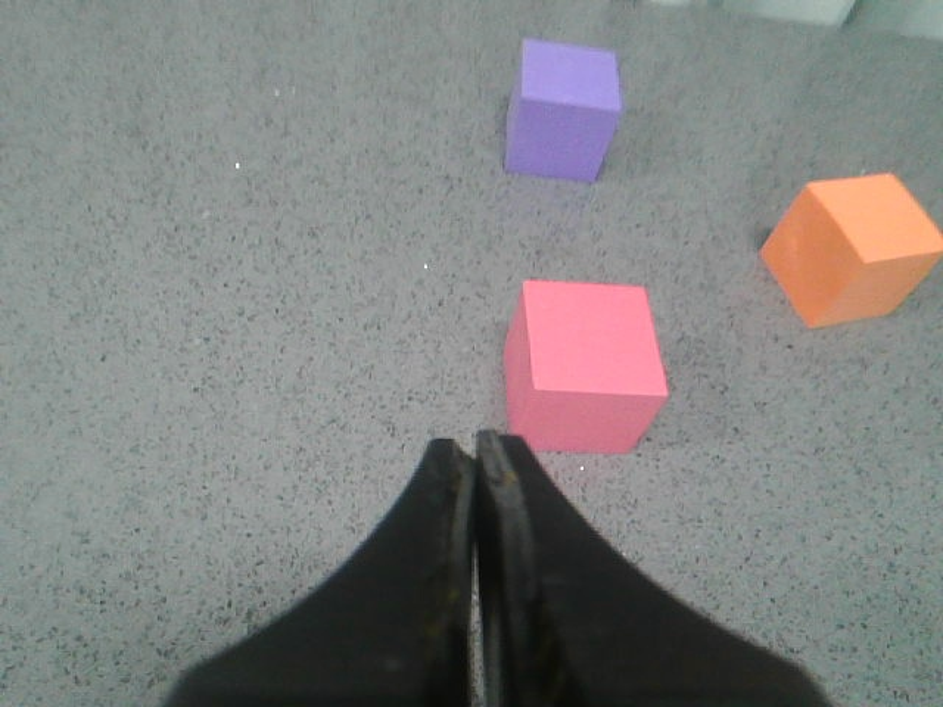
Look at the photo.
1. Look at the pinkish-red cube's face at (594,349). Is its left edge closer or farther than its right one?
Closer.
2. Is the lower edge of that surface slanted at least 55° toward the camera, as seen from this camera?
No.
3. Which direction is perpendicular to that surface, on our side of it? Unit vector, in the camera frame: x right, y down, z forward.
(0.12, -0.54, -0.83)
